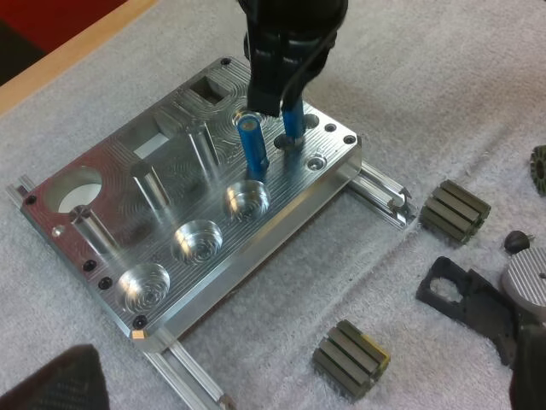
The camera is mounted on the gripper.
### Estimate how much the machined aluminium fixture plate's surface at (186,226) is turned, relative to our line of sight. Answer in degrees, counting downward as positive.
-32

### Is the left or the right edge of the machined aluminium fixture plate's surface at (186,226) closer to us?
Right

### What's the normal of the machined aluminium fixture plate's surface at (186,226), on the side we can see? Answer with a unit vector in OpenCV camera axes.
(-0.13, -0.54, -0.83)

